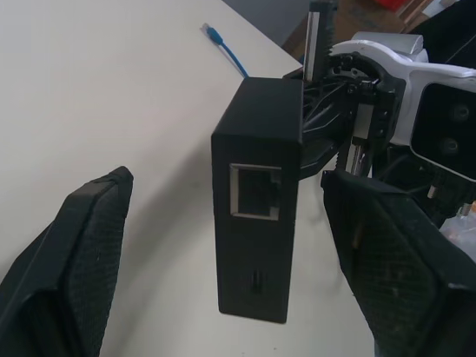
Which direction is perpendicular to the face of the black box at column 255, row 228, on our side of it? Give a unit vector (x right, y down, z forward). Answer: x=-0.09, y=0.47, z=-0.88
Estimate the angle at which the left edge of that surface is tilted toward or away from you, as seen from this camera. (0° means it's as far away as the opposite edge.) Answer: 3° away.
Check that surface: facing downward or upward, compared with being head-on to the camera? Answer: Down.
